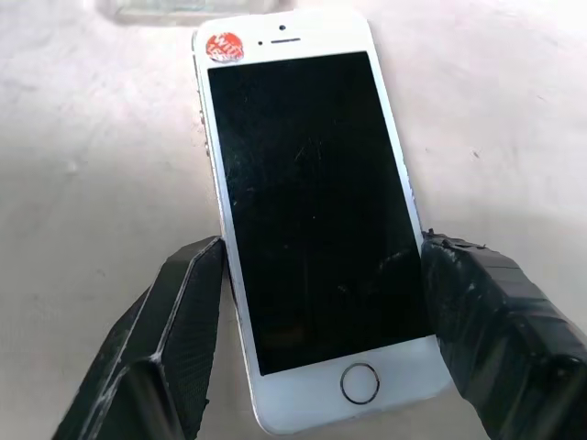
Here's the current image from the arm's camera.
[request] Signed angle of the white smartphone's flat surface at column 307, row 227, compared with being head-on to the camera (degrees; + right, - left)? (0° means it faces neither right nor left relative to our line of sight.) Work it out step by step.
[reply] Normal (right, down, forward): [0.12, -0.22, -0.97]
Result: 9
